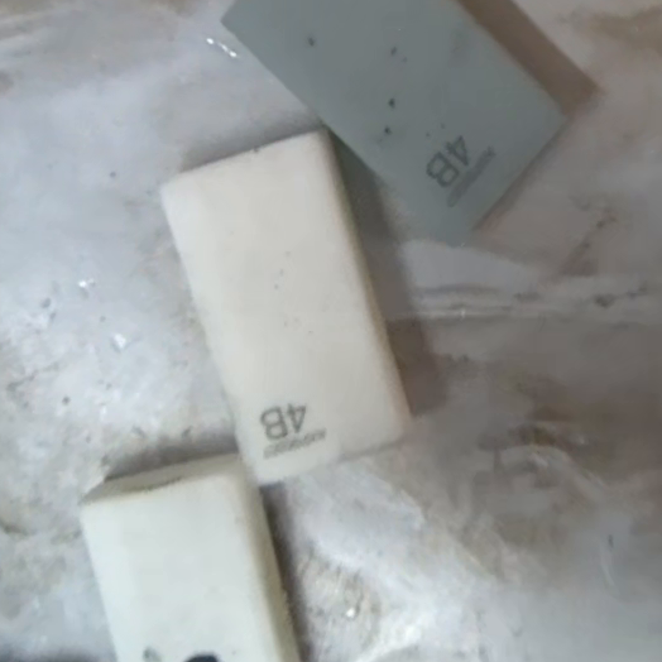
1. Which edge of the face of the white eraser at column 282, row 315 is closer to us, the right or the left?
The right edge
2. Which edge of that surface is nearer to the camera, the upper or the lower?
The upper edge
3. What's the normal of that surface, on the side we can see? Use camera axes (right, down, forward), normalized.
x=-0.17, y=0.23, z=-0.96
